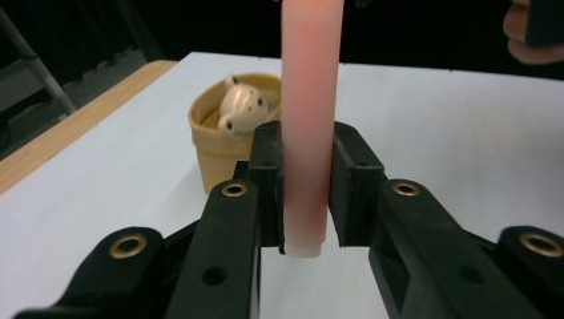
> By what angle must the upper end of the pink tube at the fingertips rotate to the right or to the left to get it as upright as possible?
Turn it 7 deg to the left
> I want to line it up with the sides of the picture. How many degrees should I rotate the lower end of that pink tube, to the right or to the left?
Turn it 2 deg to the right
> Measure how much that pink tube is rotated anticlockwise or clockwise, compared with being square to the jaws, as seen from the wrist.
0 deg
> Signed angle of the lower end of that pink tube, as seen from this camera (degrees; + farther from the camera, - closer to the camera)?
15
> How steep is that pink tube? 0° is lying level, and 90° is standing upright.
62 deg
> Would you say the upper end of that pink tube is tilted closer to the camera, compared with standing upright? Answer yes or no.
No
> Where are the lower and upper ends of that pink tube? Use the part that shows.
<304, 256> and <312, 0>
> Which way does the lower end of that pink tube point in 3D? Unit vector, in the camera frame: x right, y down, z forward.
x=-0.01, y=0.95, z=0.30
